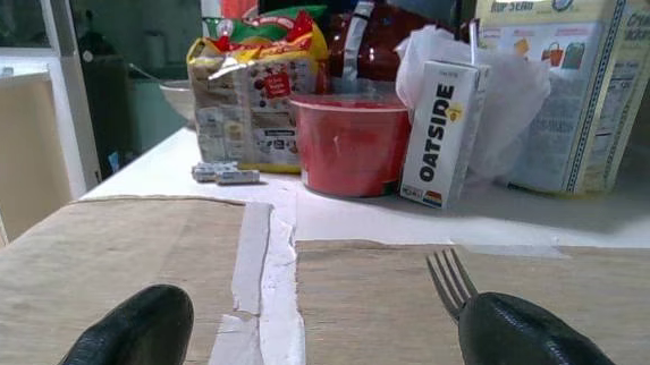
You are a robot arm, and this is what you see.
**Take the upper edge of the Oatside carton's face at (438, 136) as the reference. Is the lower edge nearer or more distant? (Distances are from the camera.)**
More distant.

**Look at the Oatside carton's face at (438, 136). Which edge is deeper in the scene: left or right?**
The left edge.

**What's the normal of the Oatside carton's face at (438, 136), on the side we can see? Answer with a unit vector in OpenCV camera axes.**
x=-0.59, y=0.24, z=-0.77

